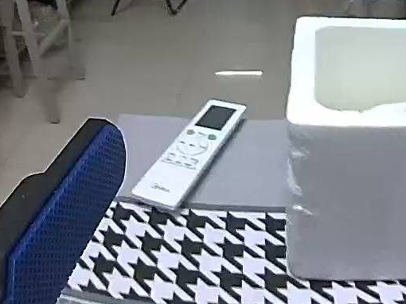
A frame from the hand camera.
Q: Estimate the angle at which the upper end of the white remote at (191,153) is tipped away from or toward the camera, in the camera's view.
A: 45 deg away from the camera
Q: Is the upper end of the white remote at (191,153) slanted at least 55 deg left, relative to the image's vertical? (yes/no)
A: no
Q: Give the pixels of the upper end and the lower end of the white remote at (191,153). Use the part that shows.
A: (234,96) and (149,209)
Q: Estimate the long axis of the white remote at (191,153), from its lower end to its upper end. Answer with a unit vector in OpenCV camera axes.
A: x=0.42, y=-0.57, z=0.71
